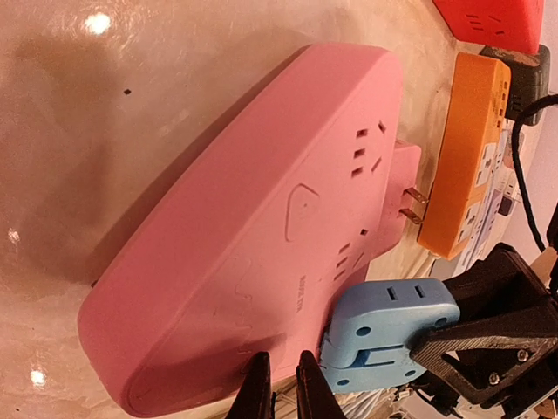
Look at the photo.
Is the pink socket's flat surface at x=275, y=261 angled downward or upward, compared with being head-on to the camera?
down

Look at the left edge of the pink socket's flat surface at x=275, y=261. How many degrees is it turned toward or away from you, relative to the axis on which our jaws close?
45 degrees toward

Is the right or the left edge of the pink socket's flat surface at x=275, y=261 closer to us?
left

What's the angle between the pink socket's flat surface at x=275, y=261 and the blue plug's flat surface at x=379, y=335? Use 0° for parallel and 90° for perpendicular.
45 degrees

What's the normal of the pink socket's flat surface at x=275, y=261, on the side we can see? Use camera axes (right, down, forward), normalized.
x=0.72, y=0.34, z=-0.61

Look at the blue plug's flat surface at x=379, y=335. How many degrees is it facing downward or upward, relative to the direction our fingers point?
1 degree down

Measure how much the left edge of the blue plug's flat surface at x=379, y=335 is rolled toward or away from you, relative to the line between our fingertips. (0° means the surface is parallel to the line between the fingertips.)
1 degree toward

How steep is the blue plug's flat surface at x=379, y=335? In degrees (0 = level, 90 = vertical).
35 degrees

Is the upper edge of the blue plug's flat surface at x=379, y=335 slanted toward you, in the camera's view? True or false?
true

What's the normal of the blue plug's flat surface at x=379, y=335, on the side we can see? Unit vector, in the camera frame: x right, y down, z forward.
x=0.02, y=0.46, z=-0.89

